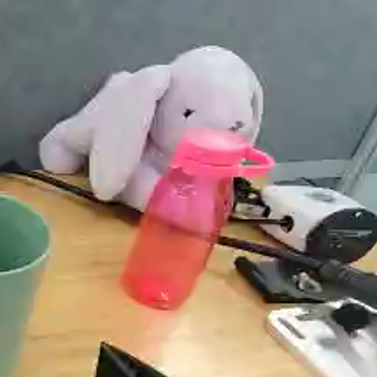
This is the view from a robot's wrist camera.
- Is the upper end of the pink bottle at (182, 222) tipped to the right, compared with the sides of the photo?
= Yes.
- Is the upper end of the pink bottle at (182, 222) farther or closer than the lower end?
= Closer.
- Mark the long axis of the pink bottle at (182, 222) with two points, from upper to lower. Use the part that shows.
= (221, 131) and (146, 304)
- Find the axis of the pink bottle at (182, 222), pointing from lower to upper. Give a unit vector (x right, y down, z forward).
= [0.30, -0.90, -0.30]
